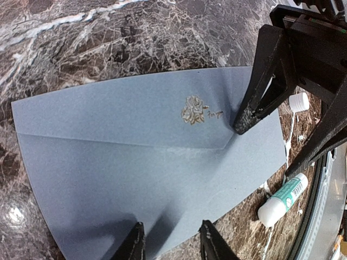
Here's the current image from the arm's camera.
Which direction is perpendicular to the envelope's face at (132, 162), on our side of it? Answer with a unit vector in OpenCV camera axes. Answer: [0.51, -0.12, -0.85]
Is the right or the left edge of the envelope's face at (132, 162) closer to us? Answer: The left edge
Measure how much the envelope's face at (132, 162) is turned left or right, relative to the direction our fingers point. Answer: 34 degrees right
